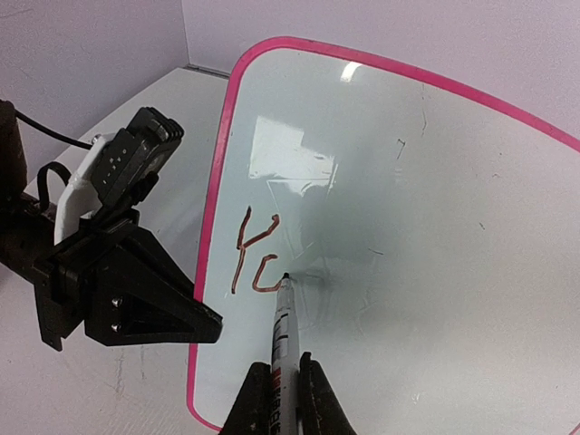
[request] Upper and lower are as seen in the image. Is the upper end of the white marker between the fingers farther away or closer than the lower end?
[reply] farther away
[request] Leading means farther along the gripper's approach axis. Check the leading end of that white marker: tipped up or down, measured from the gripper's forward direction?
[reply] down
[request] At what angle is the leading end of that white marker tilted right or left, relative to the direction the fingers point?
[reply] right by 1°
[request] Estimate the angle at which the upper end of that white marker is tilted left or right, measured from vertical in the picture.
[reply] 0°
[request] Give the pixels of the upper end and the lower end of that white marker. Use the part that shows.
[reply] column 285, row 273 and column 285, row 434
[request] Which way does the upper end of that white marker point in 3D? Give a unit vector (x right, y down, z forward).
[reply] [-0.01, -0.18, 0.98]
